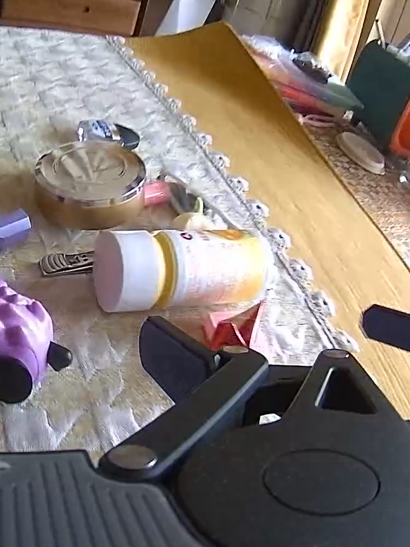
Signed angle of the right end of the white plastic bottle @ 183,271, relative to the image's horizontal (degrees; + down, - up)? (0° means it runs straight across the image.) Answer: -1
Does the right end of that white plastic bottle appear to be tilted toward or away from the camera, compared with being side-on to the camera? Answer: Away from the camera.
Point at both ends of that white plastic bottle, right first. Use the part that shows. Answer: 273,269 and 92,272
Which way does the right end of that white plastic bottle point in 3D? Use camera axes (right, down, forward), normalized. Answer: [0.85, -0.01, 0.53]
